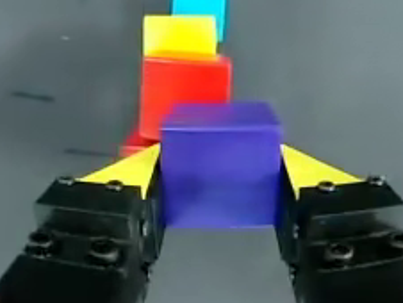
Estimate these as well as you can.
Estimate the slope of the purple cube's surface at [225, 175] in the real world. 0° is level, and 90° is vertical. 2 degrees
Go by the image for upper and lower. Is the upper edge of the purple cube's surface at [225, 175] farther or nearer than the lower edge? nearer
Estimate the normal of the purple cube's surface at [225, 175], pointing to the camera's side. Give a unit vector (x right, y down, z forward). [-0.04, 0.33, -0.94]
